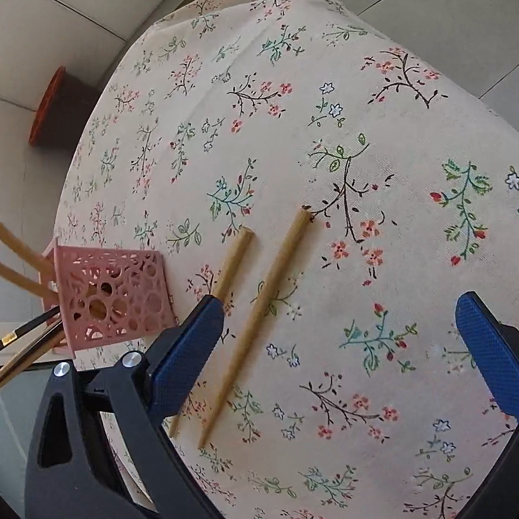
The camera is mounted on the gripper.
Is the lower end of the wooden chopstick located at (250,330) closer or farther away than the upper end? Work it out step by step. Ends: lower (200,449); upper (306,210)
Axis, upper to lower (right, down, forward): x=-0.40, y=0.87, z=0.31
Result: farther away
